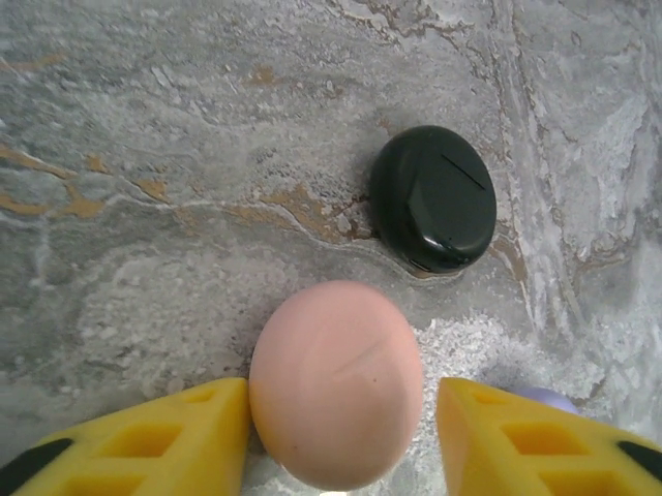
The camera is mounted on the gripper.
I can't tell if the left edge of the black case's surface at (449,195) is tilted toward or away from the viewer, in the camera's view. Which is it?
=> toward
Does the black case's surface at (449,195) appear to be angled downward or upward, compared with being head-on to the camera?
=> up
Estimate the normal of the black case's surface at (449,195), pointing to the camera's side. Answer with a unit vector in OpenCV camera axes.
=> x=0.52, y=-0.16, z=-0.84
